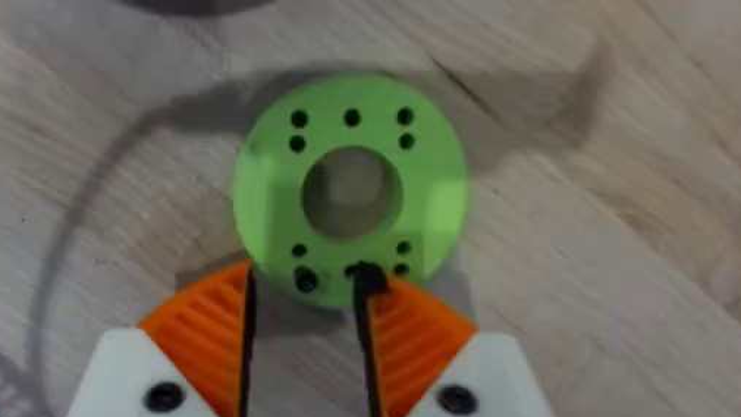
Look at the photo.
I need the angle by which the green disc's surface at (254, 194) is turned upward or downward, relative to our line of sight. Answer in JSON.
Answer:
{"direction": "down", "degrees": 7}
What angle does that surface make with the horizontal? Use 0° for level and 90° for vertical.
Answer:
1°
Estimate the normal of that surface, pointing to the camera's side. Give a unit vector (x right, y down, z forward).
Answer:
x=0.16, y=0.15, z=-0.98
